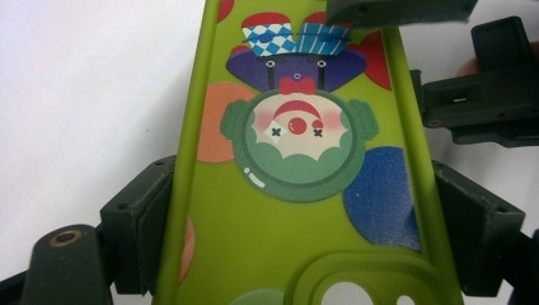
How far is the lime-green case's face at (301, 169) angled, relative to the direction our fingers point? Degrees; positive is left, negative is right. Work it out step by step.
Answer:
Normal (right, down, forward): x=-0.03, y=-0.38, z=-0.92
Fingers: x=0.00, y=-0.30, z=0.95
Result: 2
